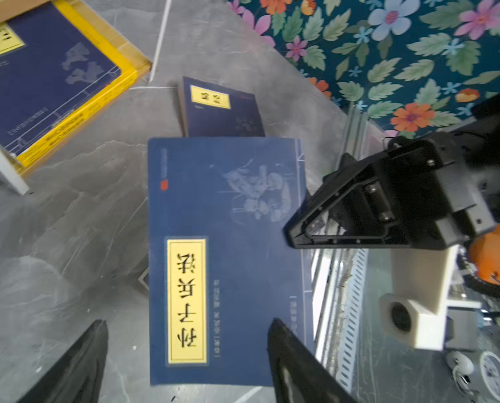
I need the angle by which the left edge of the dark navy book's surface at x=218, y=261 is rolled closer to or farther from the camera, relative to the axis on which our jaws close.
closer by 2 degrees
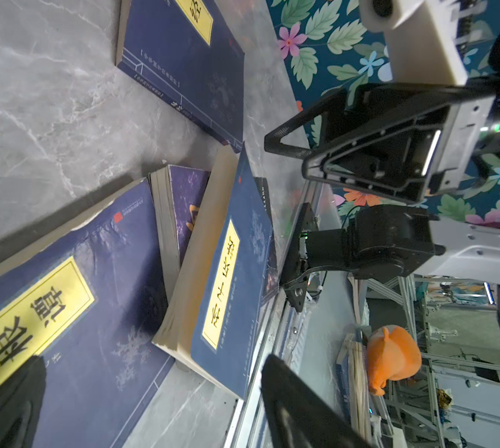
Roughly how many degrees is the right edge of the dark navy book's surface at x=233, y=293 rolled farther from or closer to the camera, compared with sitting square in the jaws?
farther by 49 degrees
